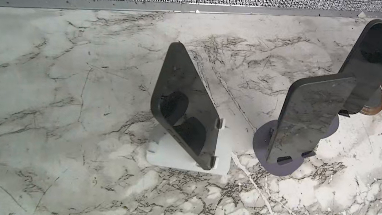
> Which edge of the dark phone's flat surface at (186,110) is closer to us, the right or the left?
left
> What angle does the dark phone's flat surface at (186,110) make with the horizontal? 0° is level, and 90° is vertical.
68 degrees
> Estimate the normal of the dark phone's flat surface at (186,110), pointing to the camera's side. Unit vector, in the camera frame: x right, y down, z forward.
x=0.92, y=0.02, z=-0.40
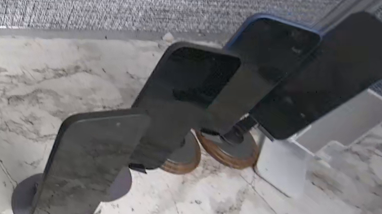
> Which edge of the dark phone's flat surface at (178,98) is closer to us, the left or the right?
left
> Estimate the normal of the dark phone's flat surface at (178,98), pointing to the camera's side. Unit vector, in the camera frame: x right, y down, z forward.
x=0.39, y=0.64, z=-0.66
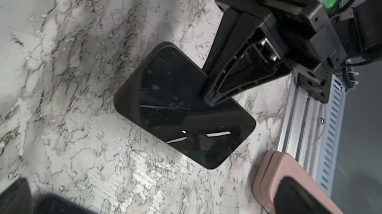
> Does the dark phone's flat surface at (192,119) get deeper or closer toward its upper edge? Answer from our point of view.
closer
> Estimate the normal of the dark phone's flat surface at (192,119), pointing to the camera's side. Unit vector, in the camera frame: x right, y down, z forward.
x=0.57, y=0.34, z=-0.75
